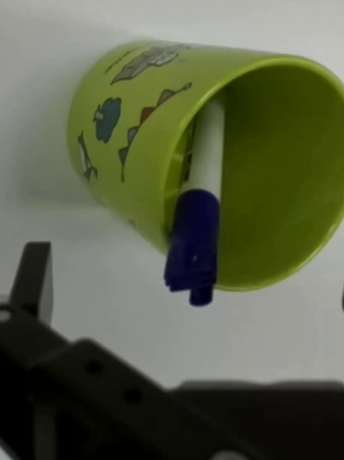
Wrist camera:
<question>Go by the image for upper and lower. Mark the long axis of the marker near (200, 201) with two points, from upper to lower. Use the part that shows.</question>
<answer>(215, 97) and (185, 304)</answer>
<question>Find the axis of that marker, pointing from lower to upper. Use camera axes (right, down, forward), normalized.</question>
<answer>x=0.13, y=-0.68, z=0.72</answer>
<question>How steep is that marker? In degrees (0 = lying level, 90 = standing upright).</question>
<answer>50°.</answer>
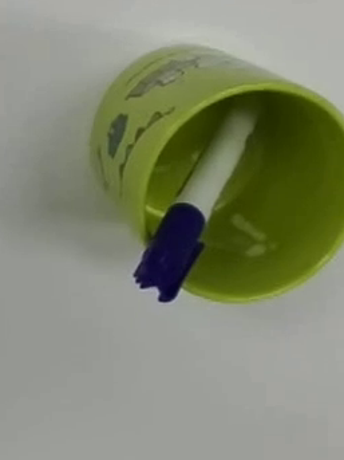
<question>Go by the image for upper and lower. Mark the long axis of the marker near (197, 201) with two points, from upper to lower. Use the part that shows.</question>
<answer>(248, 104) and (148, 295)</answer>
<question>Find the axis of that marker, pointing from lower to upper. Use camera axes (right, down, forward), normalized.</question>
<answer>x=0.33, y=-0.63, z=0.71</answer>
